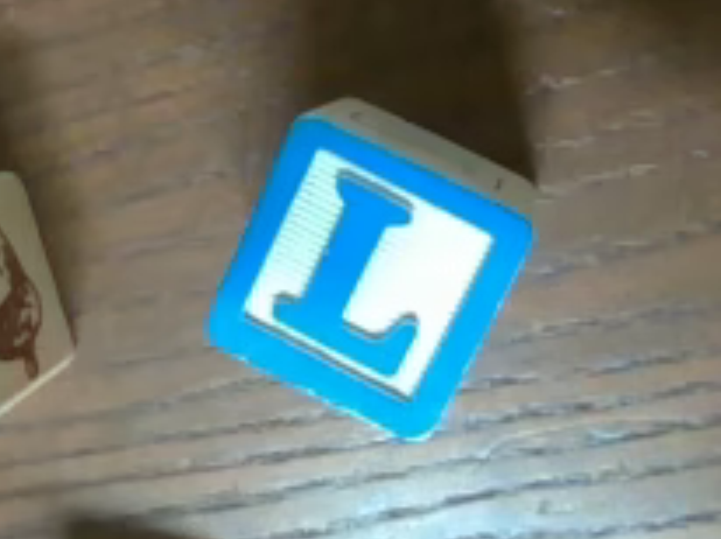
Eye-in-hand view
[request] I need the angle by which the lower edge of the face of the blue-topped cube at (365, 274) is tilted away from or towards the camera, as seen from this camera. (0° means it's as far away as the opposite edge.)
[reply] 12 degrees away from the camera
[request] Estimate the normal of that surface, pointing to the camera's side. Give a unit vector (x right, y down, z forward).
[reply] (-0.15, 0.19, -0.97)
